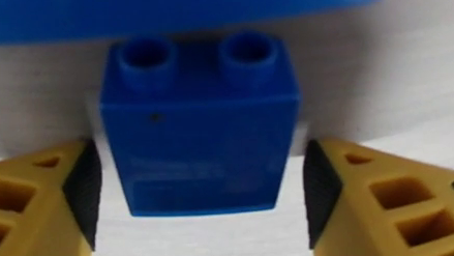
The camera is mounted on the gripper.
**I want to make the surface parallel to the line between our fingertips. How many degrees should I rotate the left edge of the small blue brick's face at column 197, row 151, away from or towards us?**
turn it away from us by 1 degree

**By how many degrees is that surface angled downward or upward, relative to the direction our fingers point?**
downward by 1 degree

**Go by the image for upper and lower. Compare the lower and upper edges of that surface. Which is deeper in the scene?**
the lower edge

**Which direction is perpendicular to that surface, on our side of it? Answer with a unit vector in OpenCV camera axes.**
(0.09, 0.77, -0.64)

